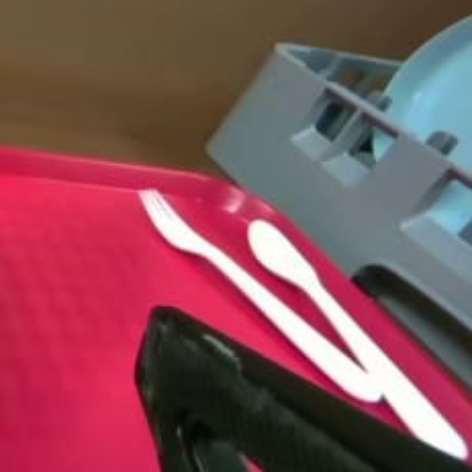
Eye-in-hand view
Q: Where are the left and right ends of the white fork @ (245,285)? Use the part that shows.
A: (137,195) and (380,398)
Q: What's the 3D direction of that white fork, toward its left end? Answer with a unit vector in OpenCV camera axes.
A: x=-0.68, y=-0.60, z=0.42
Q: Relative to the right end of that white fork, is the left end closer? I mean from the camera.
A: no
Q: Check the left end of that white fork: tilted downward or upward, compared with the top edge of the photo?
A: up
